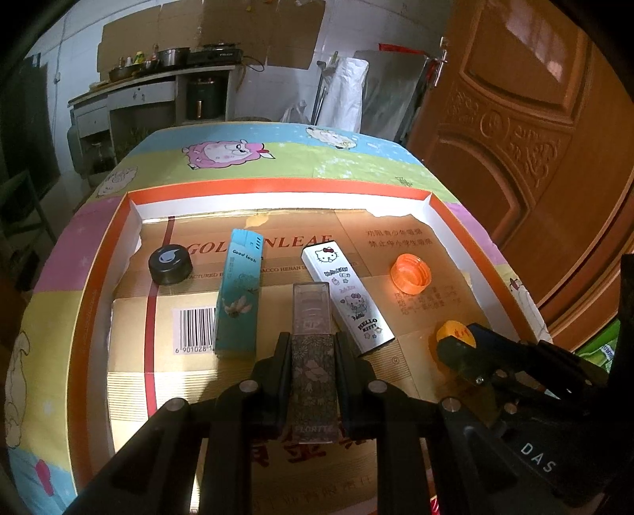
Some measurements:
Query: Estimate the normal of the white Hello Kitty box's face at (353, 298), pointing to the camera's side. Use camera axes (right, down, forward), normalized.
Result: [0.18, -0.63, -0.76]
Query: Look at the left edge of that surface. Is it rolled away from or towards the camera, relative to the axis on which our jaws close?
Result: towards the camera
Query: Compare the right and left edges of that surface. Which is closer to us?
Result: the left edge
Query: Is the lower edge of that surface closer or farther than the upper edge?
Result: closer
